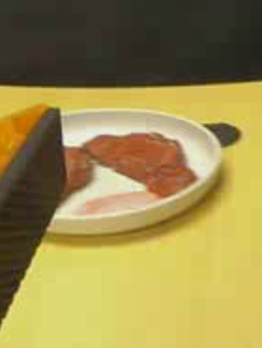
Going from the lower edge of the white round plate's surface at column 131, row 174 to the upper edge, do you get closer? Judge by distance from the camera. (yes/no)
No.
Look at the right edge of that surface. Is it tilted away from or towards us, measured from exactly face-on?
Towards.
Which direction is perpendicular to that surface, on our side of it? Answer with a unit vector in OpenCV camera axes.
(-0.29, -0.75, -0.60)
